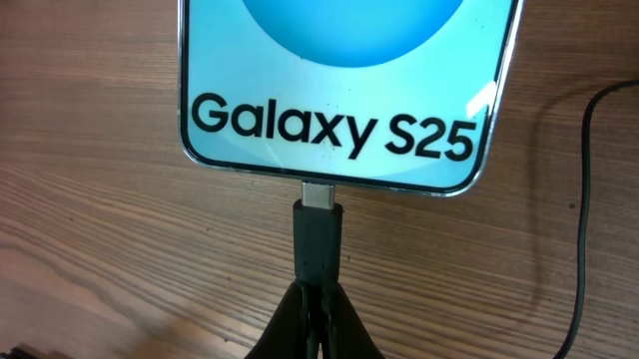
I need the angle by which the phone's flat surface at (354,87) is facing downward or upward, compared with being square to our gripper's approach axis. 12 deg up.
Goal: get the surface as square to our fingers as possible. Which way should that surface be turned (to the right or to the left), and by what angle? Turn it 6 deg right.
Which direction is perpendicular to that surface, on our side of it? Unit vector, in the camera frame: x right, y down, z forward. [-0.10, 0.21, -0.97]
